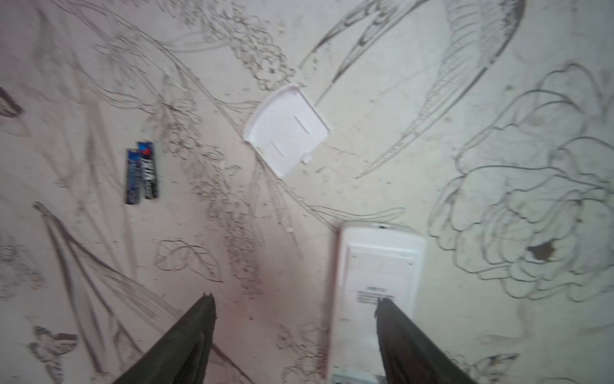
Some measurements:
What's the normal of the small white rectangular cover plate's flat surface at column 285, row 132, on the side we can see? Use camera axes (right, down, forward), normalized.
(-0.10, 0.28, -0.96)
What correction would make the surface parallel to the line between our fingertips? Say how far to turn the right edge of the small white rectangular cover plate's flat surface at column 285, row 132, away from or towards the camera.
turn it away from the camera by 9°
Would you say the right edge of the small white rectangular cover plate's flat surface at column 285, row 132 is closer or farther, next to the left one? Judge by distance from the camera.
closer
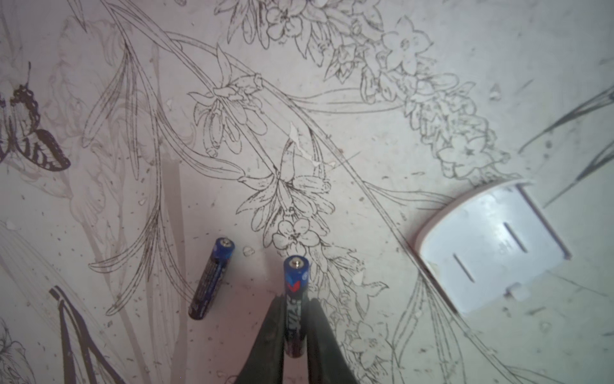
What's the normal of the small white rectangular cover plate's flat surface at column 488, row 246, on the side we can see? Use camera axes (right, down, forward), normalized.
(-0.11, 0.12, -0.99)
